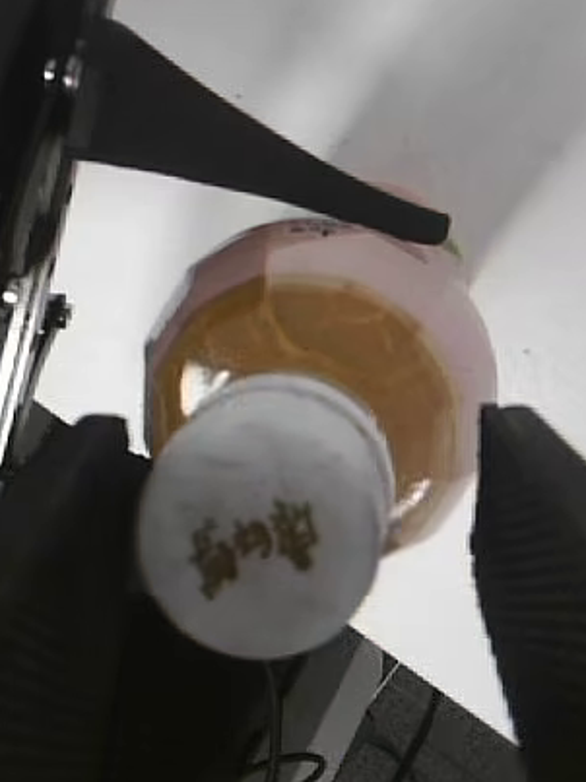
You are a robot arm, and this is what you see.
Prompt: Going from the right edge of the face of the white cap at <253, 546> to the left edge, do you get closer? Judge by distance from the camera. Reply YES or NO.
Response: NO

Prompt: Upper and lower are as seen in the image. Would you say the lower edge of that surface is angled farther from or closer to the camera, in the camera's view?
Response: Farther

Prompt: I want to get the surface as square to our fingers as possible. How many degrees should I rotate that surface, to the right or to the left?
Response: Turn it 6 degrees right

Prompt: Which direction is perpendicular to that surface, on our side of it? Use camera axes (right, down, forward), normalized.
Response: (-0.10, 0.25, -0.96)

